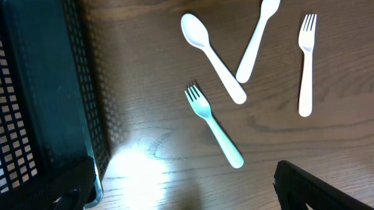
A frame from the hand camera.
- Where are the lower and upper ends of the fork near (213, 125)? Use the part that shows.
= (240, 166) and (188, 87)
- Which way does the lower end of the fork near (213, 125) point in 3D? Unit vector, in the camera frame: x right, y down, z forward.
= [0.55, 0.81, 0.18]
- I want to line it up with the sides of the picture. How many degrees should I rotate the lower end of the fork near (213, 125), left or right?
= Turn it 34 degrees left.
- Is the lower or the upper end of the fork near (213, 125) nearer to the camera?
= The upper end.
